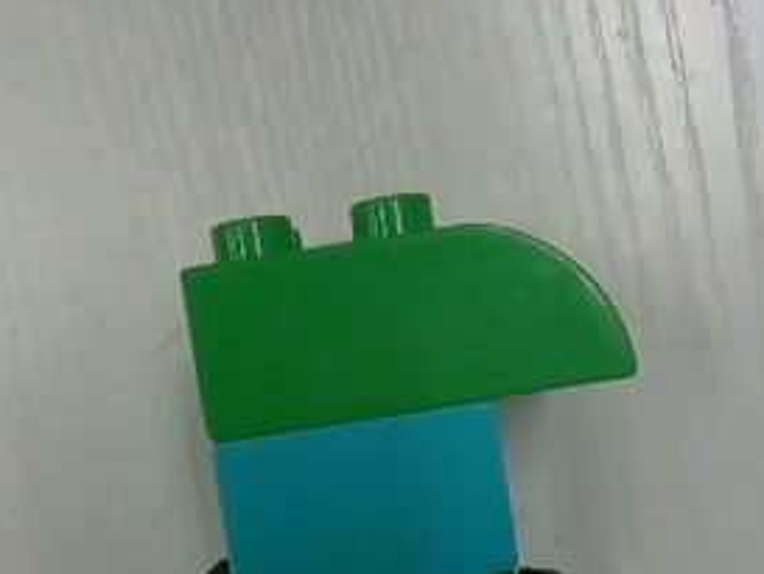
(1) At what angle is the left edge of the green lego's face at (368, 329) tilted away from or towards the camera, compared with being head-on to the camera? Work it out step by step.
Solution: Normal (right, down, forward): (0.03, -0.06, -1.00)
Result: 1 degree towards
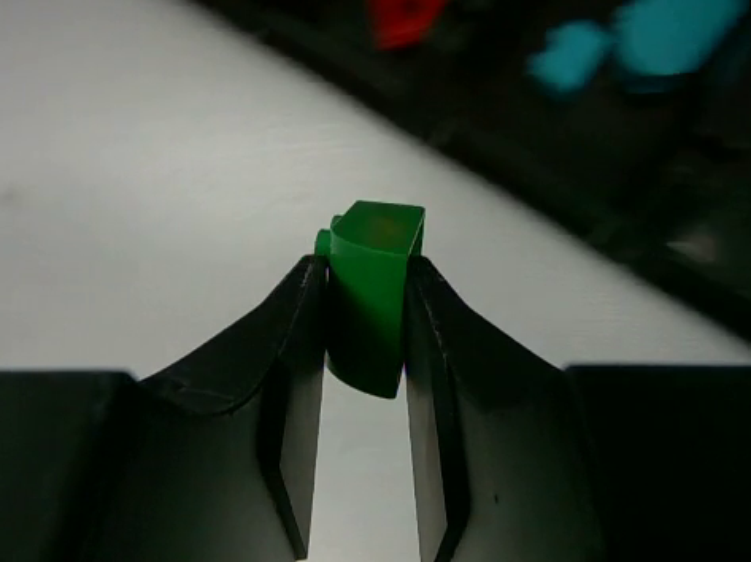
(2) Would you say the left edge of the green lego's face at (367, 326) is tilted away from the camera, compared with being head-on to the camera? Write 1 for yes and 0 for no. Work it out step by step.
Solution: Normal (right, down, forward): (-0.33, 0.42, -0.85)
Result: 1
